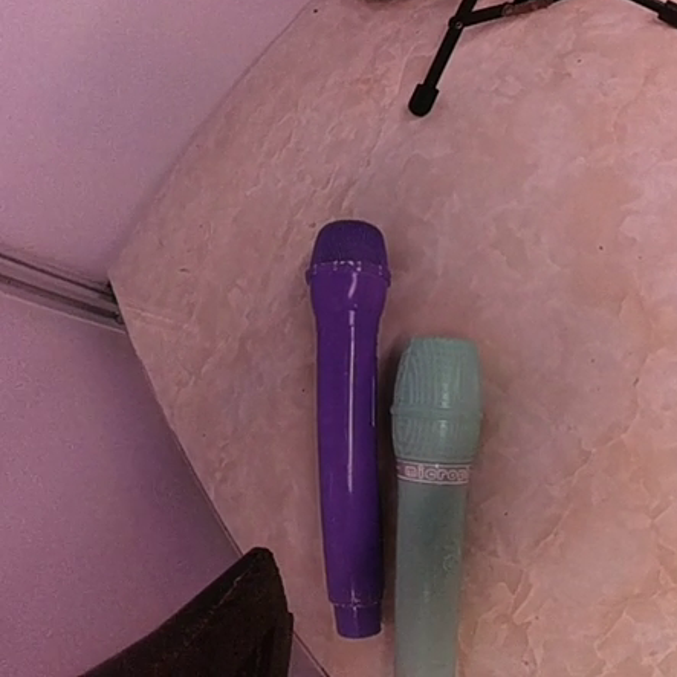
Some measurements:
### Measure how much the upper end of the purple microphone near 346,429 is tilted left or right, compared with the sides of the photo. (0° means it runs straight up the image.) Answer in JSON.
{"direction": "left", "degrees": 2}

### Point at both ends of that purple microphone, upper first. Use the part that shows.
346,220 and 361,637

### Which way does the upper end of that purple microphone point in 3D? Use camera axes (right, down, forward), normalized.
x=0.00, y=-0.99, z=0.15

